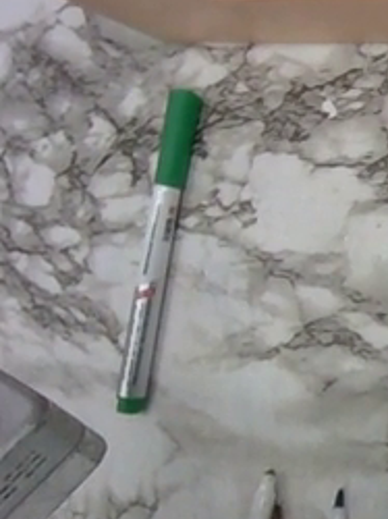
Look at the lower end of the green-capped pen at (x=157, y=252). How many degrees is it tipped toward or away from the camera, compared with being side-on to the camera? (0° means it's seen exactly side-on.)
away by 2°
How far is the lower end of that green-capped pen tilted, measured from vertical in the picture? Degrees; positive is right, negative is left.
-10
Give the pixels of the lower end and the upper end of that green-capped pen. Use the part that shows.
(x=129, y=414) and (x=186, y=89)
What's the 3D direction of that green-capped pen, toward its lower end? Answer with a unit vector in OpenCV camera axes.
x=-0.17, y=0.98, z=0.03
